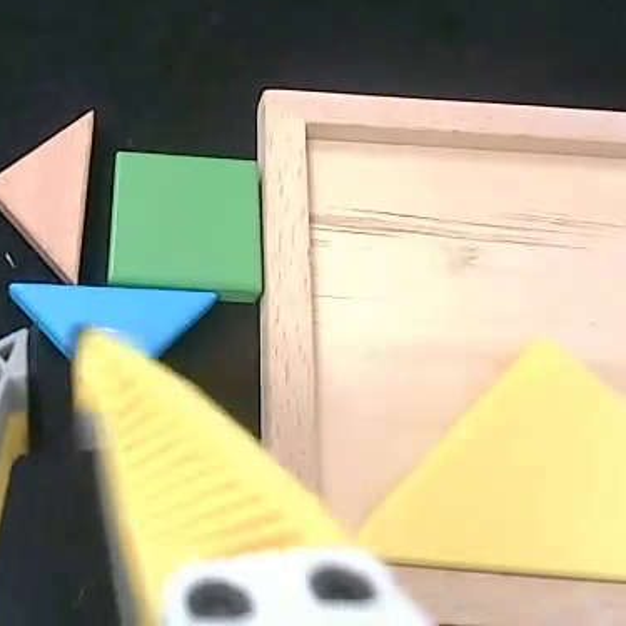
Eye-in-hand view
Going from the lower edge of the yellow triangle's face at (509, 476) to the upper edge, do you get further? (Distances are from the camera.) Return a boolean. true
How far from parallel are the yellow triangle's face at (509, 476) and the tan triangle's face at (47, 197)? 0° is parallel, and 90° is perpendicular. 2°
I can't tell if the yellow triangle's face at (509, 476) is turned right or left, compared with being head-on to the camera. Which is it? right
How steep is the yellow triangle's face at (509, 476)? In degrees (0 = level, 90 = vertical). 1°
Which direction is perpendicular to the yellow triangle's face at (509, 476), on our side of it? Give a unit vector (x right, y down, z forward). [0.28, -0.31, -0.91]
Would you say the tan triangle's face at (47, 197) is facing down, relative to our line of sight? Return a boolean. false
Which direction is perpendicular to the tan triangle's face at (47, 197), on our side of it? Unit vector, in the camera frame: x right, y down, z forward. [0.30, -0.33, -0.90]
